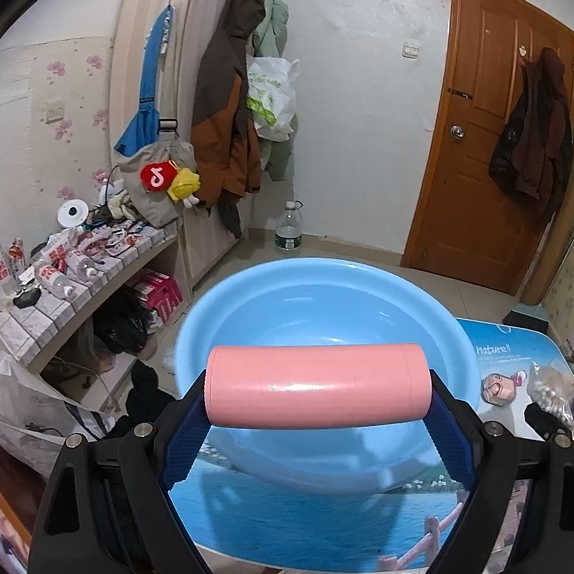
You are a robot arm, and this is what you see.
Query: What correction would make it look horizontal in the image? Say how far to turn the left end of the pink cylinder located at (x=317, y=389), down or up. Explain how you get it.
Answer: Ends: left (x=204, y=386); right (x=431, y=381)
Result: Turn it 1° up.
